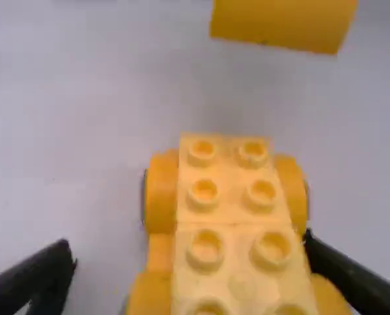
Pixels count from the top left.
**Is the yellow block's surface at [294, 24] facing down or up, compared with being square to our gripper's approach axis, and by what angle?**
Down by 16 degrees.

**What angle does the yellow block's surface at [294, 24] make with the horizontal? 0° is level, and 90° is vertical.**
84 degrees.

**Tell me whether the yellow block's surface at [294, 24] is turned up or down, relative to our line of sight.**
Down.

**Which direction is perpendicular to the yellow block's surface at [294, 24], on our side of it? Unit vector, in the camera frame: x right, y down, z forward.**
[-0.05, 0.66, -0.75]

